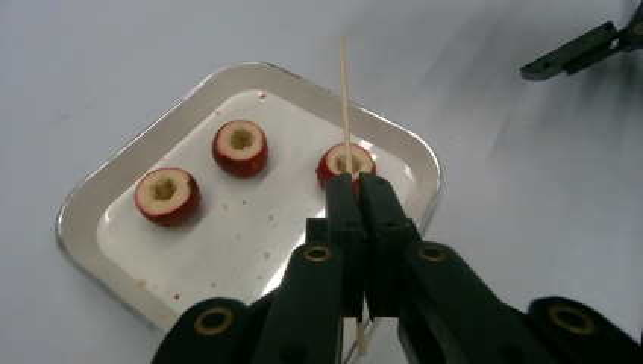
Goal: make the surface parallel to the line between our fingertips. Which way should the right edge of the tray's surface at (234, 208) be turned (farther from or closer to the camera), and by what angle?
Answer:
turn it closer to the camera by 2°
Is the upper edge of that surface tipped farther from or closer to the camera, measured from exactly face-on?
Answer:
farther
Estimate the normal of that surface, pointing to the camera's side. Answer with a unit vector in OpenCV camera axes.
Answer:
x=0.04, y=-0.51, z=-0.86
